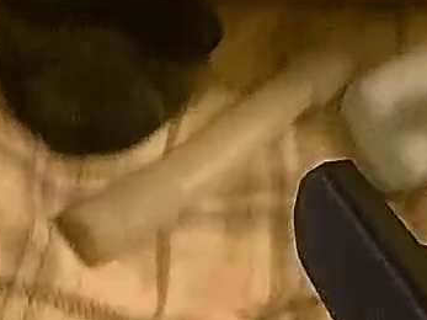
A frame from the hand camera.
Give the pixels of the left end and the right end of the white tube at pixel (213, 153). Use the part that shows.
(73, 250) and (346, 48)
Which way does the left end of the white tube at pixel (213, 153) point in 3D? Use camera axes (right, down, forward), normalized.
[-0.71, 0.52, -0.47]
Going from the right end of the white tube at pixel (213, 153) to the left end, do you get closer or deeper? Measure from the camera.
closer
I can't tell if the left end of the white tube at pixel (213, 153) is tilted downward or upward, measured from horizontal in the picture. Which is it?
downward
